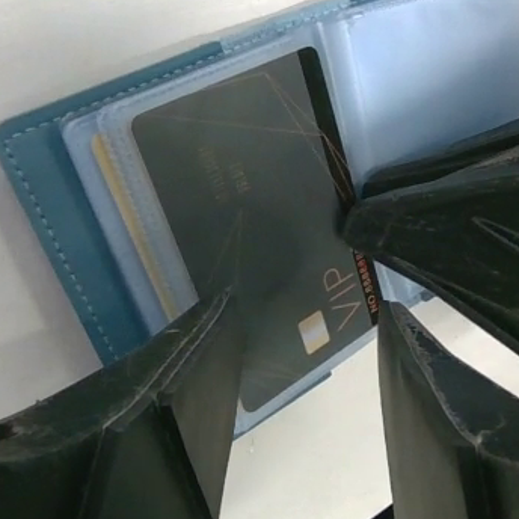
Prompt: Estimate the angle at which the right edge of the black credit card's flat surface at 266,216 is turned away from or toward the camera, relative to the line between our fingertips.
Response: 34 degrees away from the camera

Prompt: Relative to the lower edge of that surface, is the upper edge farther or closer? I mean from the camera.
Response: closer

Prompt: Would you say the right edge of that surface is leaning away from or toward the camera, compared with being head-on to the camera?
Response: away from the camera

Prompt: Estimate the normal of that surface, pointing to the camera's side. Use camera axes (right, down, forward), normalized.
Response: [0.46, 0.27, -0.85]

